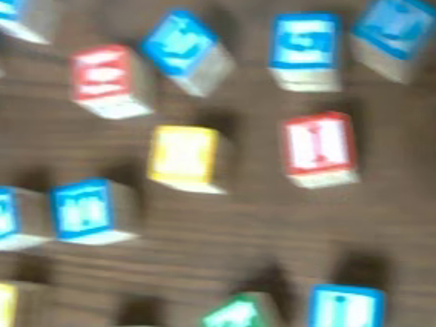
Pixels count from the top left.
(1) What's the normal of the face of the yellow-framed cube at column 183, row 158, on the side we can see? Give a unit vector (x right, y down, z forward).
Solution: (-0.36, -0.22, -0.90)
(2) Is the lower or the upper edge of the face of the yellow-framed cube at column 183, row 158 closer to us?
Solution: Lower.
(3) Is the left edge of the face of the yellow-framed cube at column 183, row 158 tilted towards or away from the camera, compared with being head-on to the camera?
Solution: Away.
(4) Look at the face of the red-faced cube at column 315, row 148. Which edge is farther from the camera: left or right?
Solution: Left.
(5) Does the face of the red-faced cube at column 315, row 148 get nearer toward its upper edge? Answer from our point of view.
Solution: No.
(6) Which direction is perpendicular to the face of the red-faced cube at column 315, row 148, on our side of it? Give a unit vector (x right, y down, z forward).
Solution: (-0.36, -0.23, -0.90)
